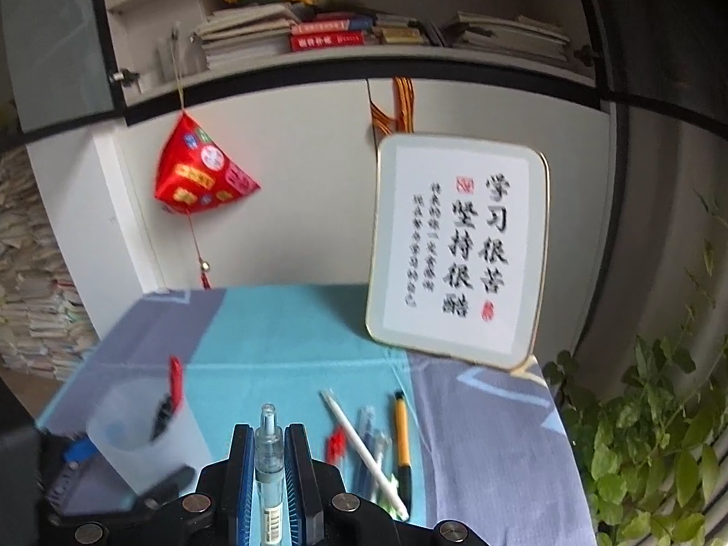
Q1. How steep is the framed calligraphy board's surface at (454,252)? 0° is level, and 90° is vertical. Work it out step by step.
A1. Normal (right, down, forward): [-0.29, 0.01, -0.96]
Up: [-0.02, -0.89, -0.45]
Result: 65 degrees.

